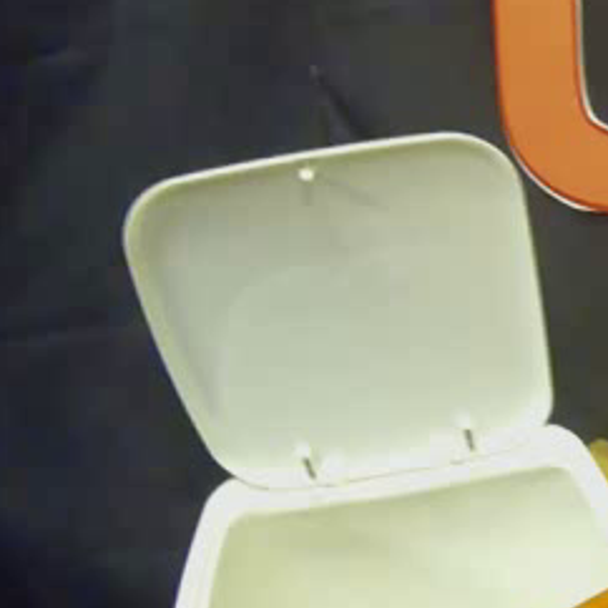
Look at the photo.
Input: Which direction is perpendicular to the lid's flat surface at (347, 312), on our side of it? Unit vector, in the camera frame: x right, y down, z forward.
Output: x=-0.06, y=0.38, z=-0.92
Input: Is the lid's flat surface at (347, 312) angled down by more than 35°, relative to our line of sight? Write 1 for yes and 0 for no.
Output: 0
